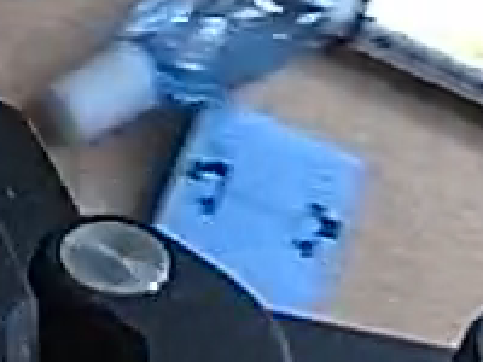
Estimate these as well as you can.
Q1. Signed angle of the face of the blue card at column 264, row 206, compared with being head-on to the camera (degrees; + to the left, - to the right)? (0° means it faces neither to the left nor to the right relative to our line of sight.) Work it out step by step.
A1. Normal (right, down, forward): (0.41, -0.19, -0.89)
Result: -26

